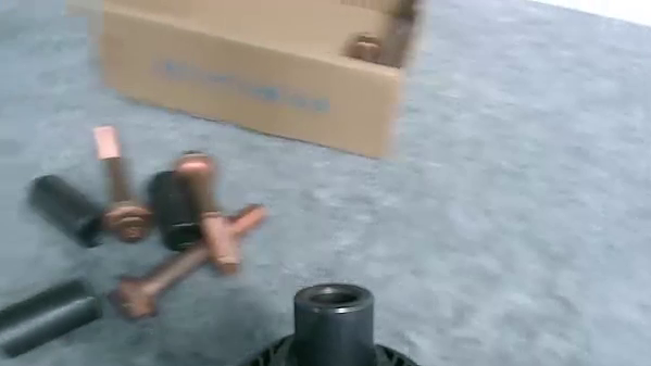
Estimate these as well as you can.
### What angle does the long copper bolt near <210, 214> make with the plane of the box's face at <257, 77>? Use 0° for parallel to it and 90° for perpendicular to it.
56 degrees.

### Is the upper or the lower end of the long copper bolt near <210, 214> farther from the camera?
The upper end.

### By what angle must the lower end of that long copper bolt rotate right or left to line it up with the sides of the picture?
Turn it left by 17 degrees.

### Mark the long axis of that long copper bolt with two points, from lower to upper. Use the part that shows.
<228, 273> and <191, 151>

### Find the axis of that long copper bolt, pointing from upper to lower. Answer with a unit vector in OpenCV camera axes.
(0.33, 0.59, -0.73)

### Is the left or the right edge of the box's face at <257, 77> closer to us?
The right edge.

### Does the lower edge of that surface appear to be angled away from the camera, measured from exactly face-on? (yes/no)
Yes.

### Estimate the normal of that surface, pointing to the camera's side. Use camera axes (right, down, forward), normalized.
(-0.24, 0.71, -0.66)

